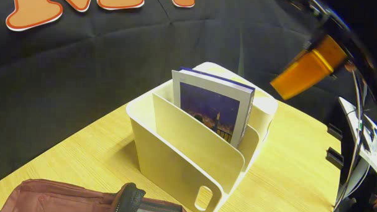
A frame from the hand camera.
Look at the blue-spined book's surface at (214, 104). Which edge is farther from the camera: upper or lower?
lower
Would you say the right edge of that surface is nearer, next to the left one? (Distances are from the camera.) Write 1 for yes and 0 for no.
1
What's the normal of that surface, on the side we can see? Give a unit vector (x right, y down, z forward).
[-0.53, 0.38, -0.76]
